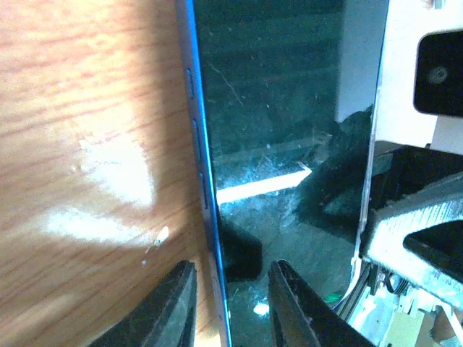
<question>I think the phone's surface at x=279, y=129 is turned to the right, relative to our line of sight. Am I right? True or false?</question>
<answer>true</answer>
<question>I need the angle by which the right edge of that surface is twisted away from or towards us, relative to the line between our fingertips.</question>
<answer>32° away</answer>
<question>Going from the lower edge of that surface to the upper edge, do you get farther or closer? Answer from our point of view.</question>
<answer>closer</answer>
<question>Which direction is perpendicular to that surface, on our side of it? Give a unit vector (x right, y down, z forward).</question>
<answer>(0.52, 0.29, -0.80)</answer>
